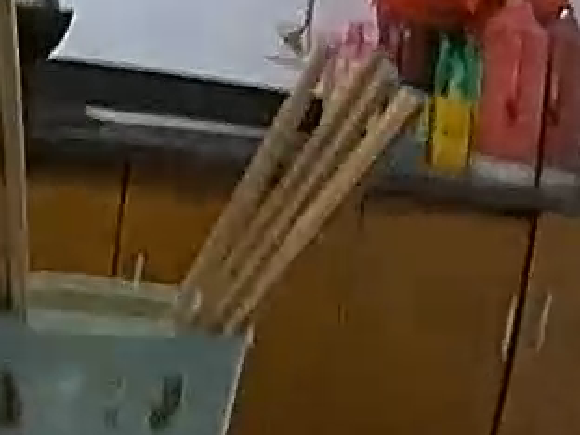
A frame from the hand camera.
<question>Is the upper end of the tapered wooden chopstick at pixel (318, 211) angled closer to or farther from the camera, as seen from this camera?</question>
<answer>Closer.</answer>
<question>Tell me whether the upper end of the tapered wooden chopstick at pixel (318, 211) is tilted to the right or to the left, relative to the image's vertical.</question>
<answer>Right.</answer>
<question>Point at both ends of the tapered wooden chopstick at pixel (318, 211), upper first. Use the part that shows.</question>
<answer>(413, 88) and (218, 333)</answer>
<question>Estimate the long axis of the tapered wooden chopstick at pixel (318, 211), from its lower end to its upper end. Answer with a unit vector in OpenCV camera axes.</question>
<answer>x=0.62, y=-0.75, z=-0.22</answer>
